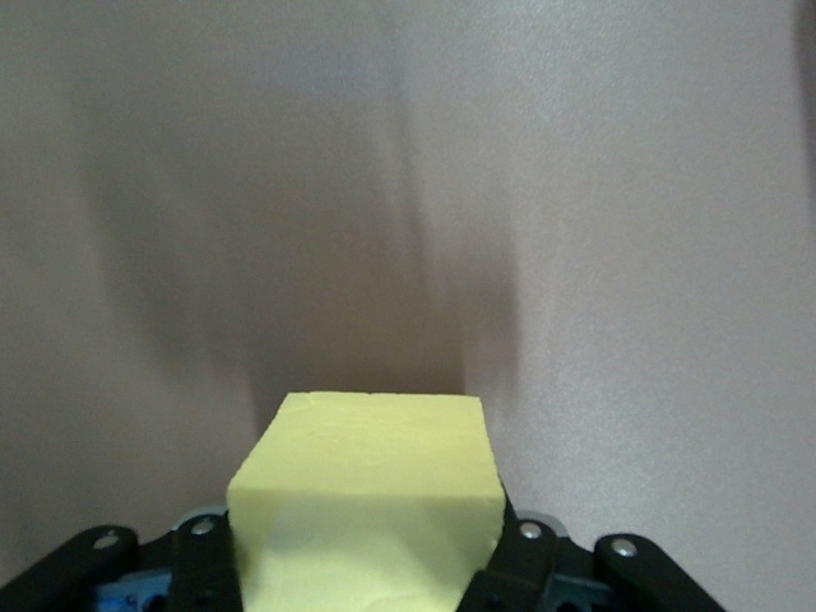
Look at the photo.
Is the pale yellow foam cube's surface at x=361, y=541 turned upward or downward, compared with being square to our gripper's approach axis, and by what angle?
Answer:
4 deg downward
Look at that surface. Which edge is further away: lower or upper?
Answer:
the lower edge
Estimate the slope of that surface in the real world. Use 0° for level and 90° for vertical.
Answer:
2 deg
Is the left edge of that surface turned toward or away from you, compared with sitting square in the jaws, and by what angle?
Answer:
2 deg away from me
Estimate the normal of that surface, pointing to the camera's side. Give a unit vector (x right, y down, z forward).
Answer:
x=-0.05, y=0.15, z=-0.99
